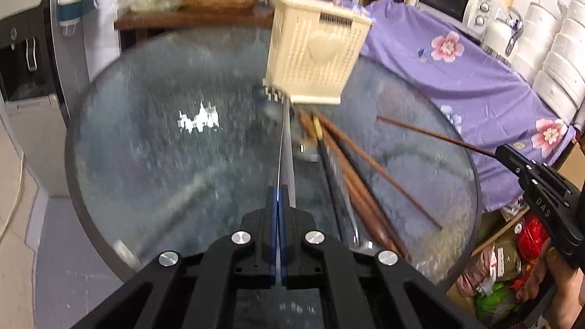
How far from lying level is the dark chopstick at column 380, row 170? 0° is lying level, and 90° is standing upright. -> 5 deg.
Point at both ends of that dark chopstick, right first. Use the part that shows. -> column 442, row 229 and column 315, row 113
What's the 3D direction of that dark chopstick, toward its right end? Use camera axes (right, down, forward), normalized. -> (0.67, 0.68, -0.30)
